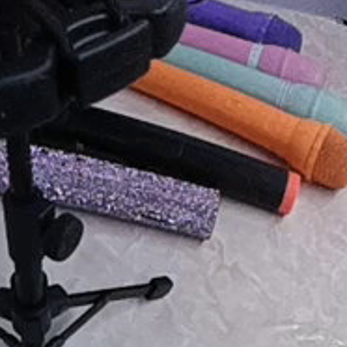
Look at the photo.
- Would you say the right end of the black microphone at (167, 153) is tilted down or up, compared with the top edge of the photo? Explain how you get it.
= Ends: right (297, 198); left (36, 116)
Result: down
